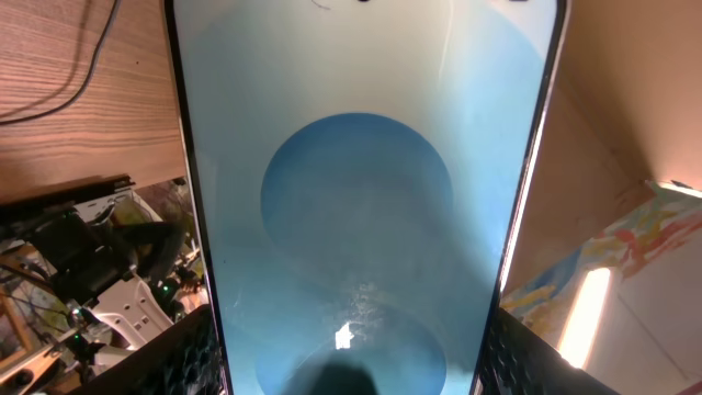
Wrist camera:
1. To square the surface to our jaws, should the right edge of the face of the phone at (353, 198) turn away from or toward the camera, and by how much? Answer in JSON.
{"turn": "away", "degrees": 1}
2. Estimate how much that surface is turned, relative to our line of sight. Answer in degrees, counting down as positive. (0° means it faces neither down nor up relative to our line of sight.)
21
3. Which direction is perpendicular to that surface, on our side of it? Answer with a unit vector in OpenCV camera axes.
[-0.02, 0.36, -0.93]
